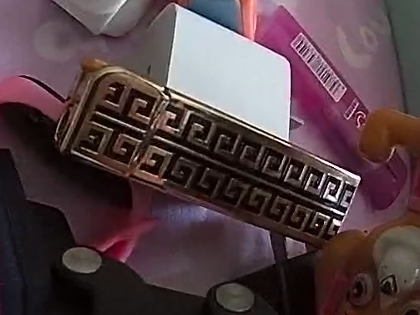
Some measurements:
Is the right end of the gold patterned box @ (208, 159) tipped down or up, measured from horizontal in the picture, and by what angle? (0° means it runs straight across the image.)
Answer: 22 deg down
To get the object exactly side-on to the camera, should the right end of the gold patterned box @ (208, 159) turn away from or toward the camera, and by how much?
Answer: turn it 30 deg toward the camera
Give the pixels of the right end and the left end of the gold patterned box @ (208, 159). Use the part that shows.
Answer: (346, 215) and (66, 101)
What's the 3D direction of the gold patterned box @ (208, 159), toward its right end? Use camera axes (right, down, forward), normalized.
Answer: x=0.83, y=0.34, z=0.45
